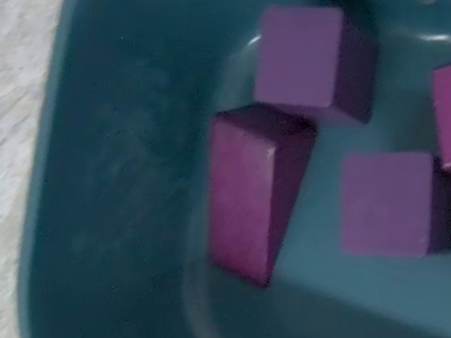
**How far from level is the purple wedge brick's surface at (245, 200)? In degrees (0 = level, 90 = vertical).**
12 deg

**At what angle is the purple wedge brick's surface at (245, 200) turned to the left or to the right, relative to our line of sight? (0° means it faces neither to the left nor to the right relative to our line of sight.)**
Left by 40 deg

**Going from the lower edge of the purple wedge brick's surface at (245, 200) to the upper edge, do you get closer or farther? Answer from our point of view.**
Closer

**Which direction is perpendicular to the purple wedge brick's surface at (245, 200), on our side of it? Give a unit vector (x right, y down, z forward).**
[-0.66, 0.09, -0.75]

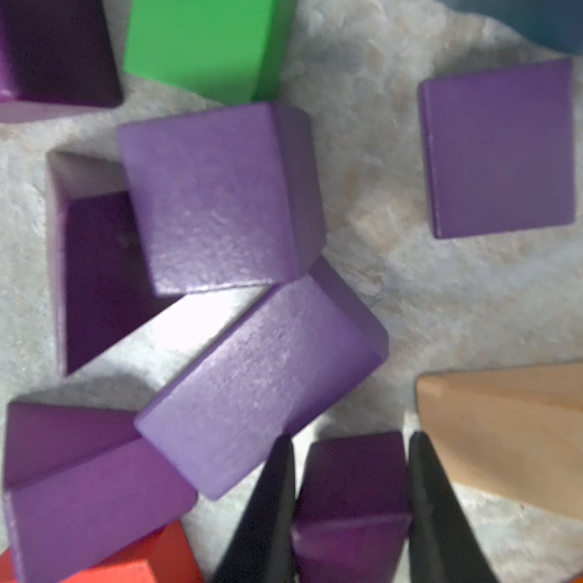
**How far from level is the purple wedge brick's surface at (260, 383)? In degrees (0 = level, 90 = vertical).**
1 deg

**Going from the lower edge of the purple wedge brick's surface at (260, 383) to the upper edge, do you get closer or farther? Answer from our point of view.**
Closer

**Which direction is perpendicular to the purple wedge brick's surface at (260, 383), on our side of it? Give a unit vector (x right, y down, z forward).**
[-0.24, 0.34, -0.91]

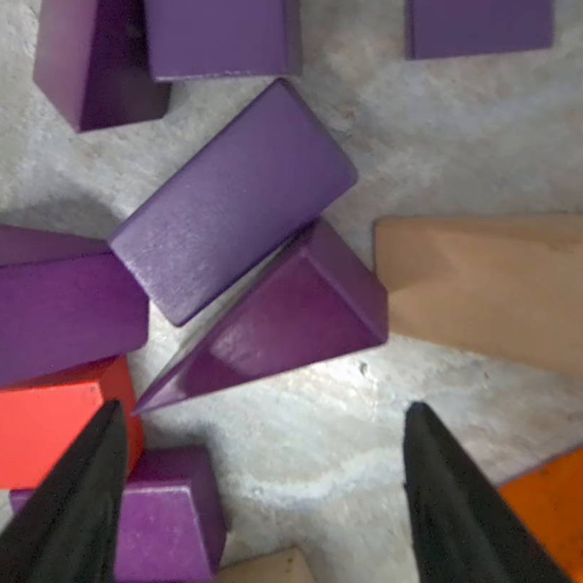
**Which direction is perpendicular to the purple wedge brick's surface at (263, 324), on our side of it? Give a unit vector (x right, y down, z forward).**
[-0.14, 0.41, -0.90]

